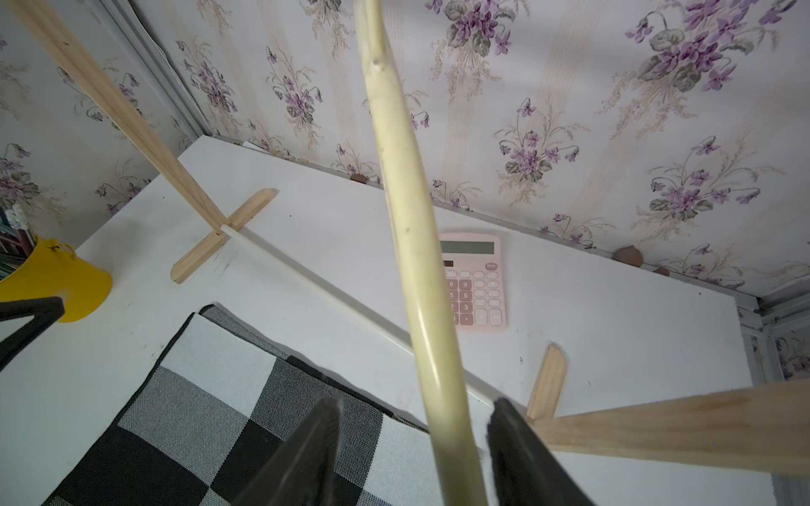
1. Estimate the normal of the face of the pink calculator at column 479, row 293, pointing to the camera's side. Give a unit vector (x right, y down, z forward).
x=-0.05, y=-0.43, z=-0.90
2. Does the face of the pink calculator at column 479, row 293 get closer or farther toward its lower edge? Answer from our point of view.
Closer.
